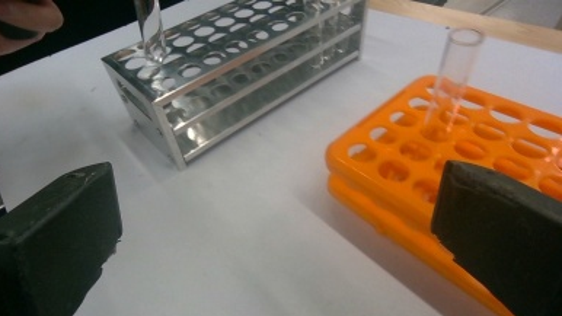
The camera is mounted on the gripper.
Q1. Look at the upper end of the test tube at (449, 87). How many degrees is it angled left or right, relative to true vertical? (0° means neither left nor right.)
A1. 4 degrees left

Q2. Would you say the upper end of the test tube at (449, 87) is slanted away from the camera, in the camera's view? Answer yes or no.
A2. No

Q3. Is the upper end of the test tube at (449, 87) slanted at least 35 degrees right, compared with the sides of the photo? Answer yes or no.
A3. No

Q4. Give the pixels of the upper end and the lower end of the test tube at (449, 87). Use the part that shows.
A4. (467, 28) and (434, 140)

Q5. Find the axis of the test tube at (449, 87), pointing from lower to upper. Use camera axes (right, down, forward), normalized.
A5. (-0.22, -0.55, -0.81)

